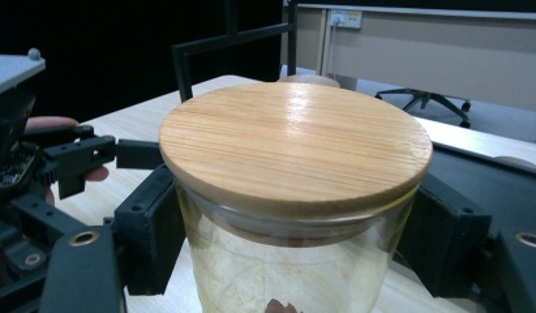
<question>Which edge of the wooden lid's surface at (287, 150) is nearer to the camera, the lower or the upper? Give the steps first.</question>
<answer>Normal (right, down, forward): x=0.03, y=-0.82, z=-0.58
Result: The lower edge.</answer>
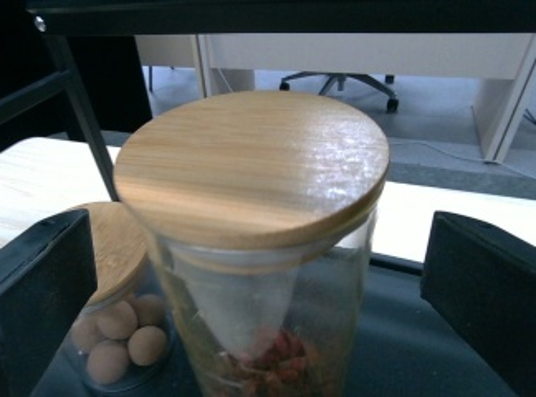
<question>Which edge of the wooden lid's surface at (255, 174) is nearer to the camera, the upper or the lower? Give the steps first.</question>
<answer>Normal (right, down, forward): x=-0.03, y=-0.77, z=-0.63
Result: The lower edge.</answer>
